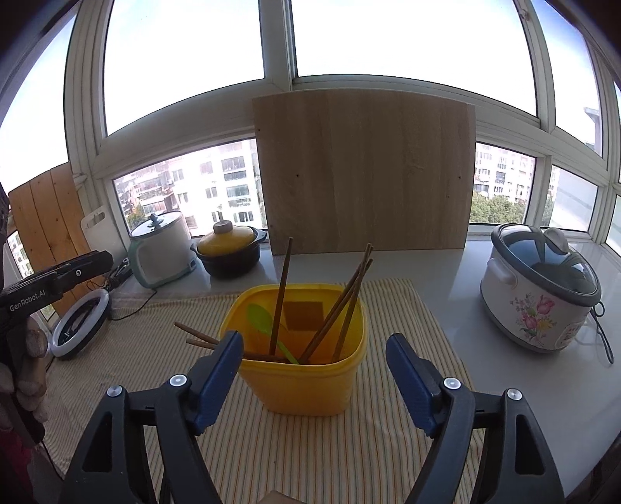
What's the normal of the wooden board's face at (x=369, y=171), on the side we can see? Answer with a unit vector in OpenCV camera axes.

(-0.05, 0.43, -0.90)

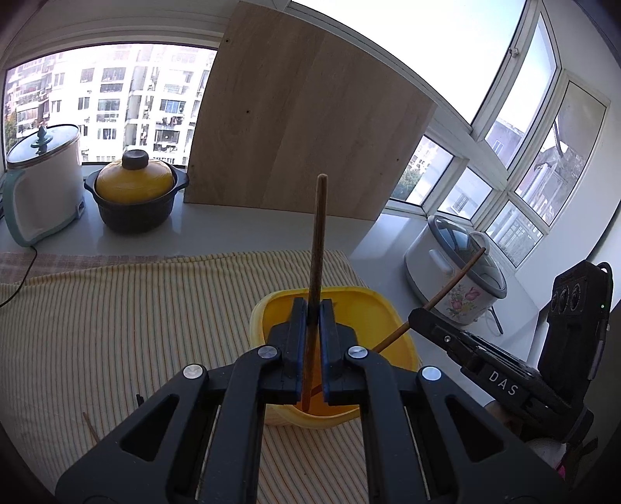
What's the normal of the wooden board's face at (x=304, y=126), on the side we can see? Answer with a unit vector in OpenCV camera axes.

(0.39, 0.67, -0.63)

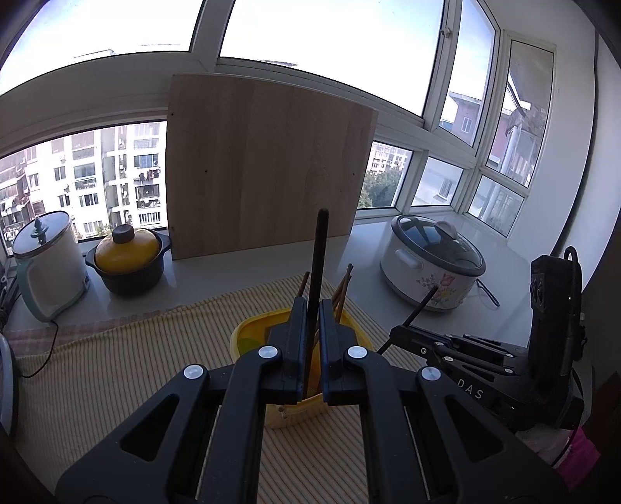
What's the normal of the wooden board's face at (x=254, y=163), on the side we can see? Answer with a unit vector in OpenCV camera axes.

(0.53, 0.50, -0.69)

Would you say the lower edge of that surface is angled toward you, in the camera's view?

No

